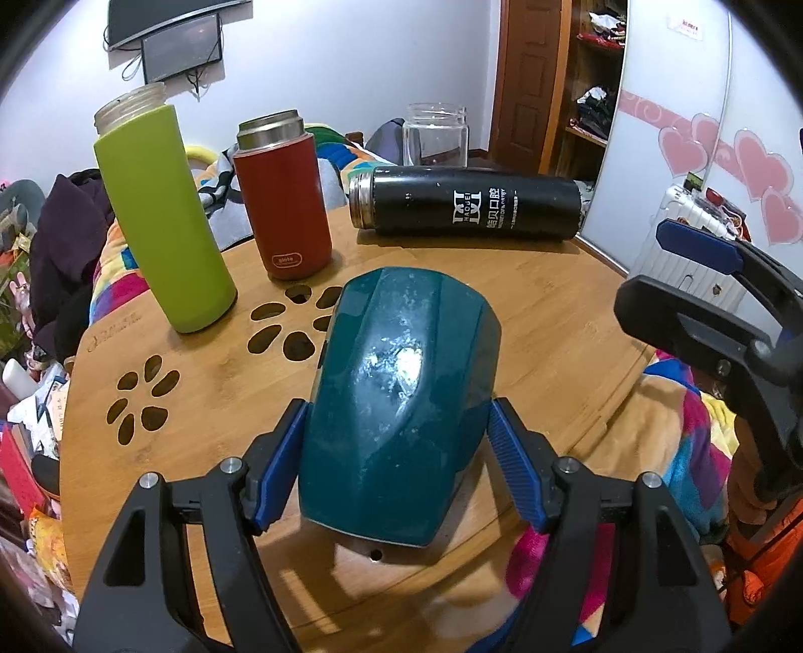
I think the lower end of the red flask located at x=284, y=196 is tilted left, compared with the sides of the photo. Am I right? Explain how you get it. Ends: lower x=304, y=277; upper x=269, y=115
Result: no
